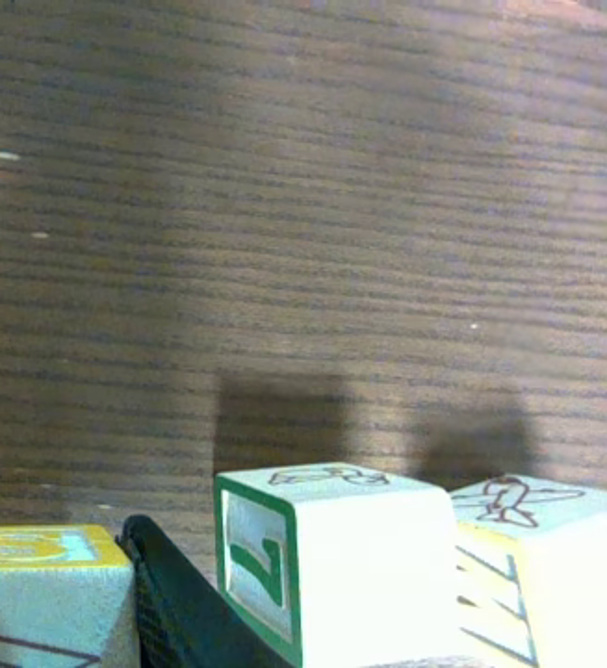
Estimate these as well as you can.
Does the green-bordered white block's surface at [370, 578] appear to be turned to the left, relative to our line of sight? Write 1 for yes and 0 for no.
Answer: 0
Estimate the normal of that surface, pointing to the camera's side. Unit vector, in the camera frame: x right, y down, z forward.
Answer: (0.56, -0.03, -0.83)
